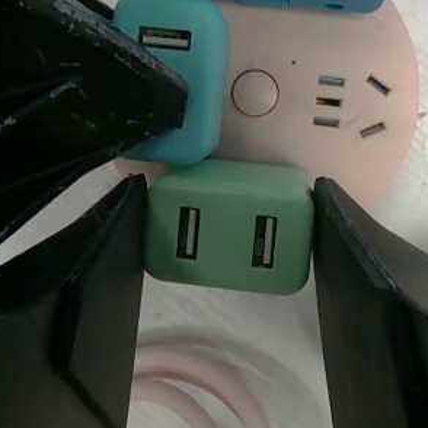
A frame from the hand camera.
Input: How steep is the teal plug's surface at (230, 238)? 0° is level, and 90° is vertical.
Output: 3°
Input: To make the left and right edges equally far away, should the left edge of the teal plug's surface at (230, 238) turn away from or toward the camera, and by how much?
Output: turn it 7° toward the camera
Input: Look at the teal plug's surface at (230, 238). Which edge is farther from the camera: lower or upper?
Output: the lower edge
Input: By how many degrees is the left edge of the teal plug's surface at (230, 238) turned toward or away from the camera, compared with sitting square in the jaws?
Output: 6° away from the camera
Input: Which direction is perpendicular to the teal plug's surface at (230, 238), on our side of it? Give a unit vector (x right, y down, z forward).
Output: [-0.15, 0.21, -0.97]
